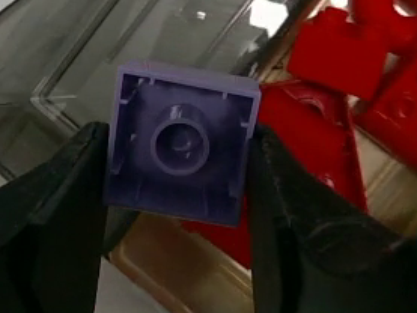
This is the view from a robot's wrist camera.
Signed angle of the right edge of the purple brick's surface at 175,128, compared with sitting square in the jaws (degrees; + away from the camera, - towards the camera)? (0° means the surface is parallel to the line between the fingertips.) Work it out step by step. Normal (right, down, forward): (-0.02, 0.22, -0.97)
Line between the fingertips: (1.00, 0.00, 0.01)
Result: -1
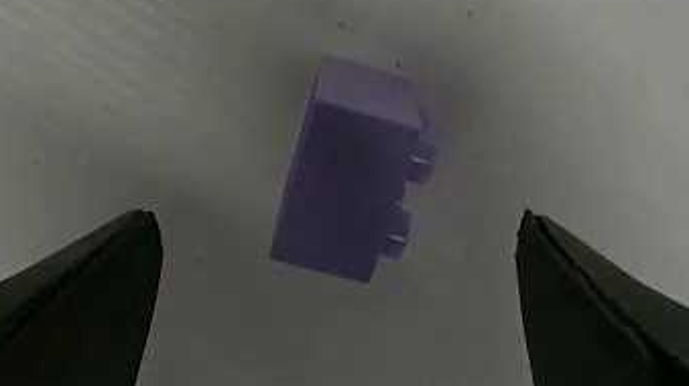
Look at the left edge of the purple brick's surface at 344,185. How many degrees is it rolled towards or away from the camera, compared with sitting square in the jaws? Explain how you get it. Normal (right, down, forward): (0.00, 0.38, -0.93)
Line between the fingertips: (1.00, 0.01, -0.03)
Result: 2° towards.
